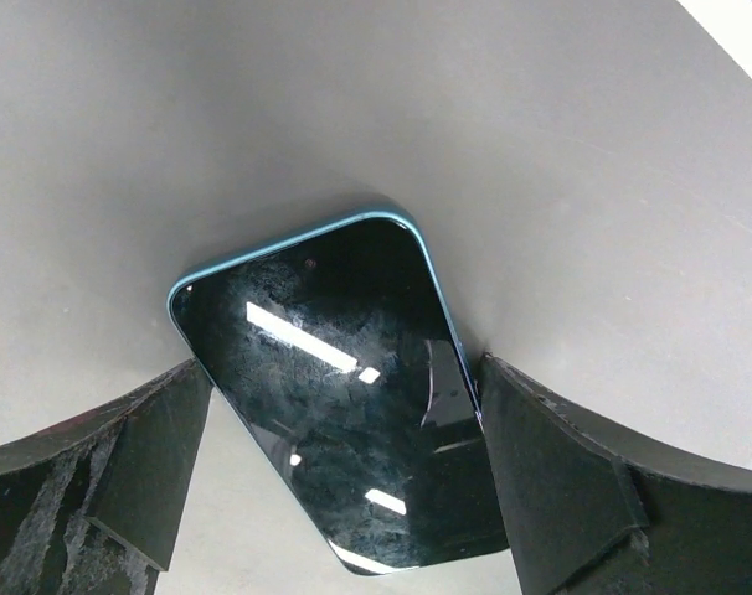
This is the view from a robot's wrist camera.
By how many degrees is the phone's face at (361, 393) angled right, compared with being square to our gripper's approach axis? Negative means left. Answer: -2
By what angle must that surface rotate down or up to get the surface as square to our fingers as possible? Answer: turn it down by 20 deg
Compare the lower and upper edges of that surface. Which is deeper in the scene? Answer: lower
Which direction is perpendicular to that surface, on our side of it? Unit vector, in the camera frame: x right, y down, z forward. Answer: x=0.02, y=0.49, z=-0.87
